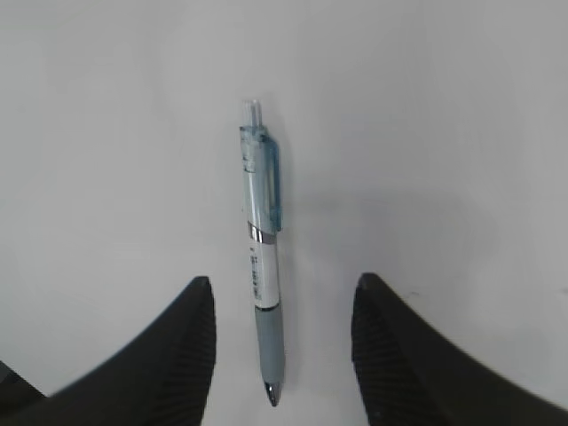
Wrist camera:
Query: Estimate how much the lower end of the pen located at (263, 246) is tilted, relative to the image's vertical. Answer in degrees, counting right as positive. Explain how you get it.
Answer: Ends: lower (274, 406); upper (254, 100)
Result: 4
